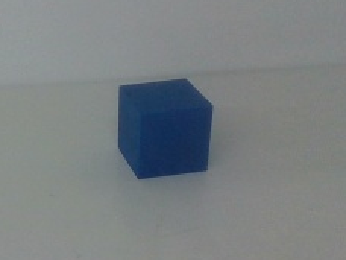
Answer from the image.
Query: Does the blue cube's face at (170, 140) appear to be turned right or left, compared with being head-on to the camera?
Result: right
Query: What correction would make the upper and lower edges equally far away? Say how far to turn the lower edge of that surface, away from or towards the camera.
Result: turn it towards the camera by 28 degrees
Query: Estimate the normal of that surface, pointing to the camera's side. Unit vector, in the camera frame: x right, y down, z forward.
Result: x=0.33, y=0.43, z=-0.84
